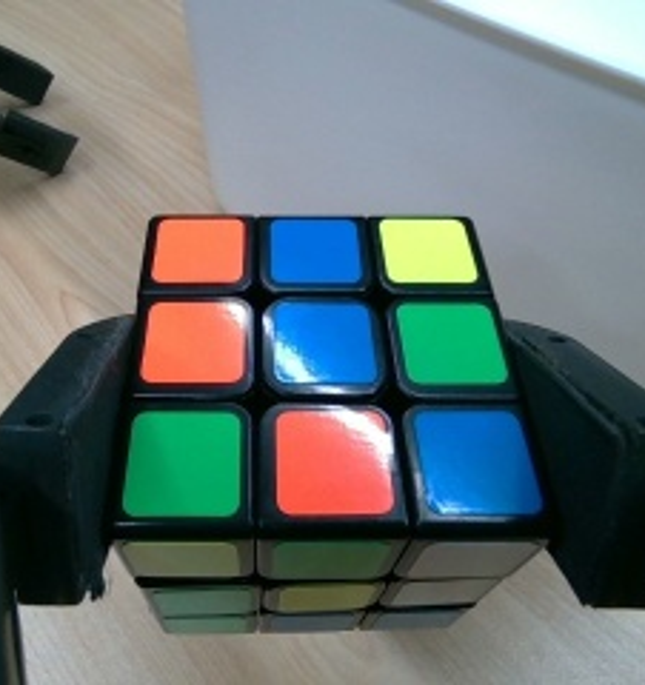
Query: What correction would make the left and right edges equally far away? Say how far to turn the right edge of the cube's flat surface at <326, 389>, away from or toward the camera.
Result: turn it toward the camera by 6°
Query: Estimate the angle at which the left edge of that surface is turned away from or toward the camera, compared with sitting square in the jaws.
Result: 0°
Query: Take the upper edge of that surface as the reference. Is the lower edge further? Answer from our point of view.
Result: nope
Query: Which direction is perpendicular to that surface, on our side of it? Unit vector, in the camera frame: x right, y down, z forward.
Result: (0.08, -0.56, -0.82)
